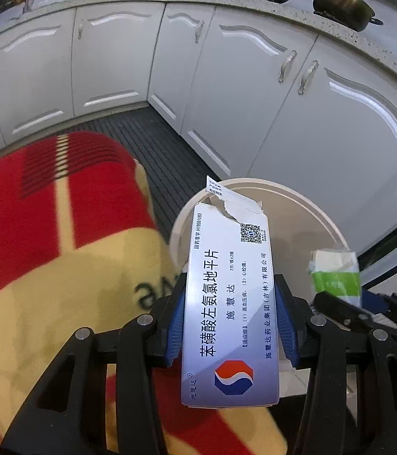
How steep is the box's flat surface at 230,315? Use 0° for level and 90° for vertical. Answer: 9 deg
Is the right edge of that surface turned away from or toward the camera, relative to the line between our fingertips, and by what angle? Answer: away from the camera by 10 deg
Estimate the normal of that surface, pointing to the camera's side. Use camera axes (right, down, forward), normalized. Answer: (0.05, -0.50, -0.86)
